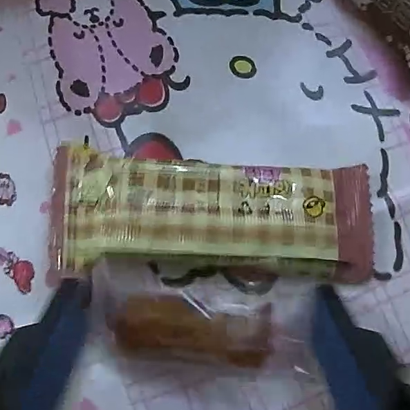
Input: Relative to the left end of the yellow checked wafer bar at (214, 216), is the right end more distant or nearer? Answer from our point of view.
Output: more distant
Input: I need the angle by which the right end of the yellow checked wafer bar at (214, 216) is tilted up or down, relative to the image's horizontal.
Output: down by 6°
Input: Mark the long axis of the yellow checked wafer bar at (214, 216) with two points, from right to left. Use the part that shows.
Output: (377, 231) and (51, 197)
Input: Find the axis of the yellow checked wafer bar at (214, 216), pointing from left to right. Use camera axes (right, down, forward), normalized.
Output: (0.99, 0.11, 0.11)
